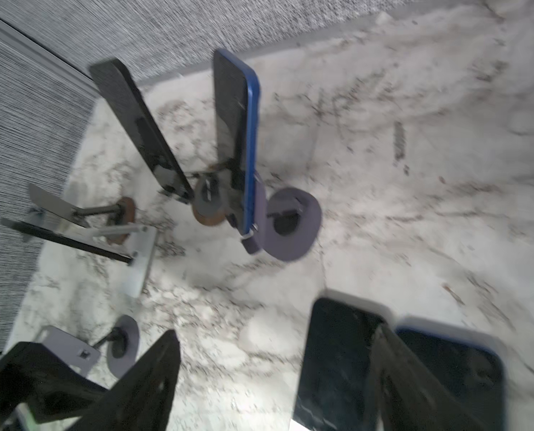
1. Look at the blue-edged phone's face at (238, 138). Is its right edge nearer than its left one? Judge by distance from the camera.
Yes
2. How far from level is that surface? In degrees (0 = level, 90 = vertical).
46 degrees
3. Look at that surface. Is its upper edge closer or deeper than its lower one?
Closer
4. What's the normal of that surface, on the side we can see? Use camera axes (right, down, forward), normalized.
x=-0.88, y=0.28, z=-0.39
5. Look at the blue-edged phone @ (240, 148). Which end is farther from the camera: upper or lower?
Lower
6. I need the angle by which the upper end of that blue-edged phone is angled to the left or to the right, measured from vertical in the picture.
Left by 2 degrees
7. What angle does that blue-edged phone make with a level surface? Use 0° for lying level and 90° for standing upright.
44 degrees
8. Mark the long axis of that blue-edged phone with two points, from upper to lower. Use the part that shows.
(237, 48) and (243, 234)
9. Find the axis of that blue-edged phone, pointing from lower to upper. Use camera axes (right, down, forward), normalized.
x=0.03, y=-0.77, z=-0.63
